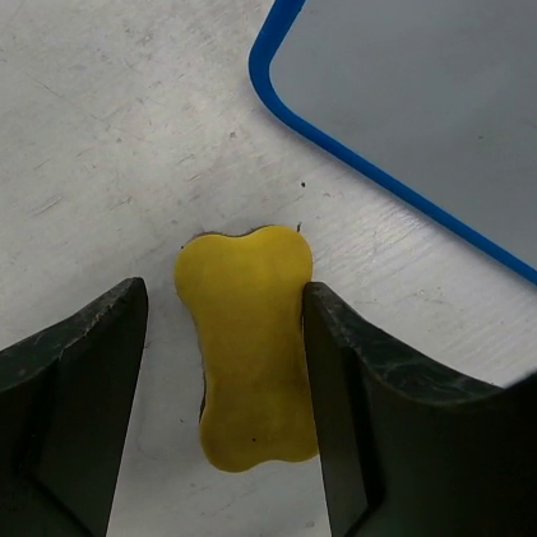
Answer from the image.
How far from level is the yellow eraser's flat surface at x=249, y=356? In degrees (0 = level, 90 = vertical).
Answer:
1 degree.
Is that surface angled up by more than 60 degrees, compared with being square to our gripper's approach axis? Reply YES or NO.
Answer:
NO
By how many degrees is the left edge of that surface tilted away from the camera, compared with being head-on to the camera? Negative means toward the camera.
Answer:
-4
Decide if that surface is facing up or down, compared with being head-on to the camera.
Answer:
Down.
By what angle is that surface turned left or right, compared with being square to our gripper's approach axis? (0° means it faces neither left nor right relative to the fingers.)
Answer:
Right by 4 degrees.
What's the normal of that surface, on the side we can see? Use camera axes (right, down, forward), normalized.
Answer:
(0.10, 0.21, -0.97)
